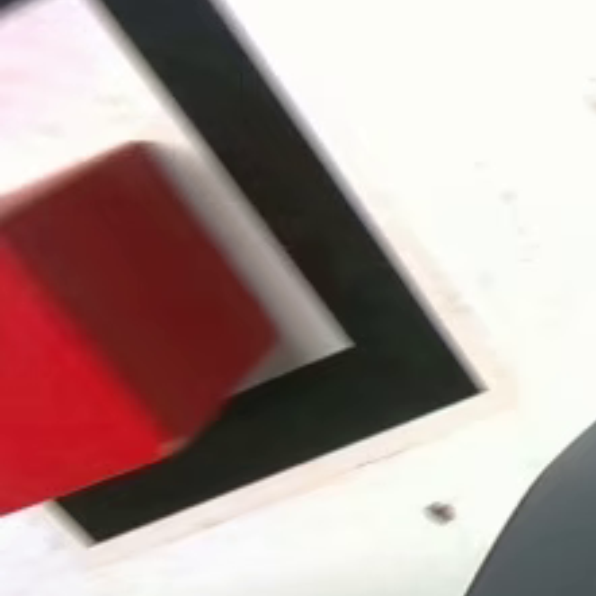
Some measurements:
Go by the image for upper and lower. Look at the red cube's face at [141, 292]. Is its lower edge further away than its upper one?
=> nope
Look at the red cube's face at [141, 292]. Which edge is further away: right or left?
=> the right edge
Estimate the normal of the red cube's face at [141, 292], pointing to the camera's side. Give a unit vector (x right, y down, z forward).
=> x=0.75, y=-0.35, z=-0.55
